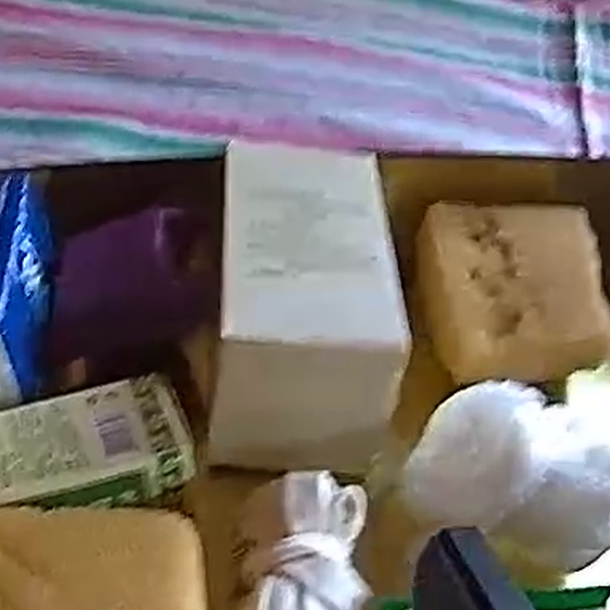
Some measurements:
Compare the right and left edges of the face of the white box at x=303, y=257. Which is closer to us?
the left edge
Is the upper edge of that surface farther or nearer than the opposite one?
farther
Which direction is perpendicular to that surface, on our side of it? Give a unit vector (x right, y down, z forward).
x=0.12, y=-0.75, z=-0.65
